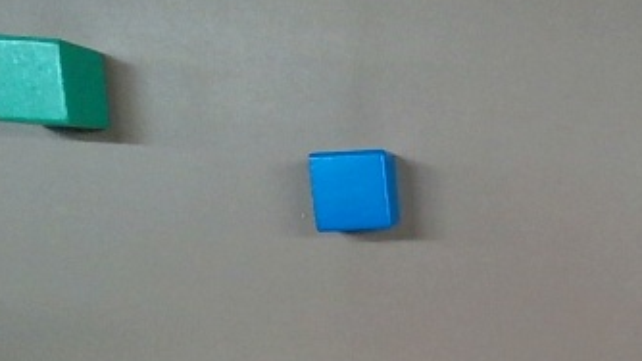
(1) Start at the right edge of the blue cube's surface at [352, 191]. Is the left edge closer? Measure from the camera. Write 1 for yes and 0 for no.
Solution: 0
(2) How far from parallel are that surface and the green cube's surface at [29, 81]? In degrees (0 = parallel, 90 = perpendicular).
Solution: 2 degrees.
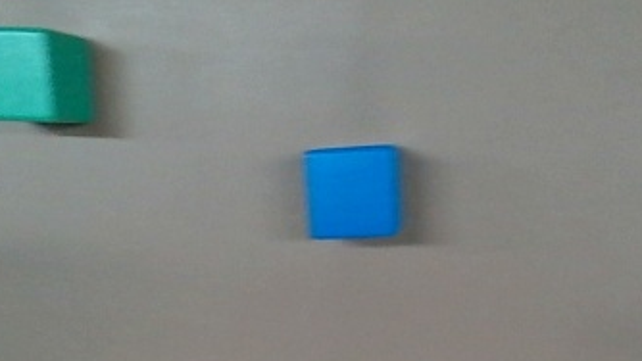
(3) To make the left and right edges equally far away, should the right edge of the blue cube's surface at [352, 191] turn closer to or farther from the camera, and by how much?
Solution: Turn it 10 degrees farther from the camera.
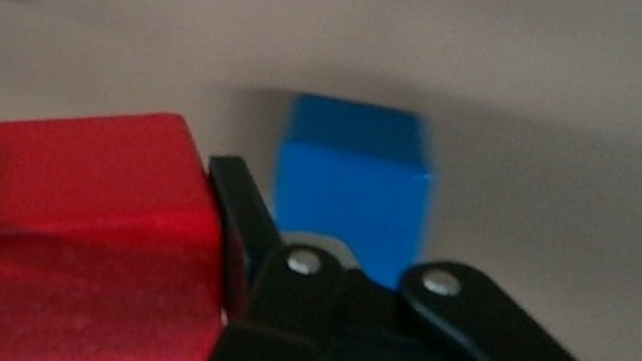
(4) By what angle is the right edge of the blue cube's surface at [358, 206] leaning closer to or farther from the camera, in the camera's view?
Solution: 3 degrees closer.
